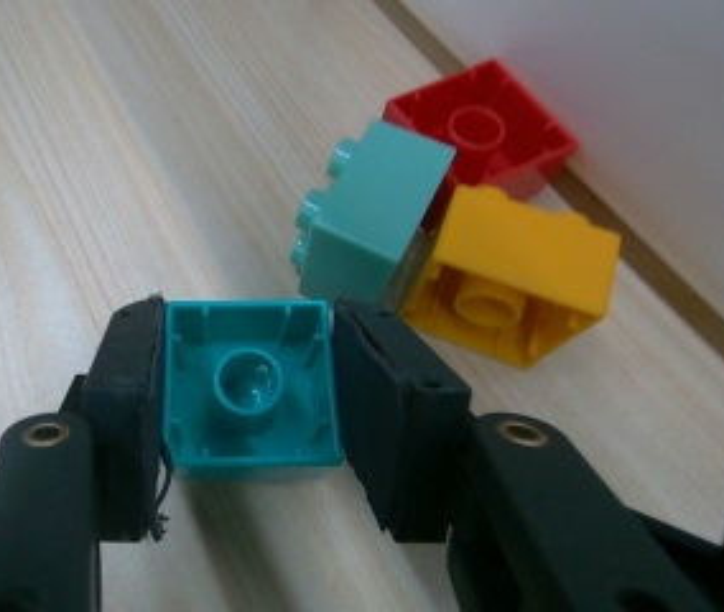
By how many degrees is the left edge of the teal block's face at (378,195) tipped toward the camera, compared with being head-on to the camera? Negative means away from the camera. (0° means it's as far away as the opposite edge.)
13

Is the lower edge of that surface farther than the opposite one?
No.

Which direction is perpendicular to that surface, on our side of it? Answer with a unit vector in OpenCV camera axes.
[0.18, -0.43, -0.88]

